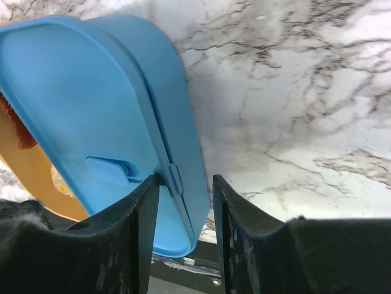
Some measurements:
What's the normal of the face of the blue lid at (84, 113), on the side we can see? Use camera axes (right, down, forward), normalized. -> x=-0.39, y=0.57, z=-0.72
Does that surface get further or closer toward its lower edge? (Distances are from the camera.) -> Further
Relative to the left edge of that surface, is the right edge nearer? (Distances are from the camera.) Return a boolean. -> True
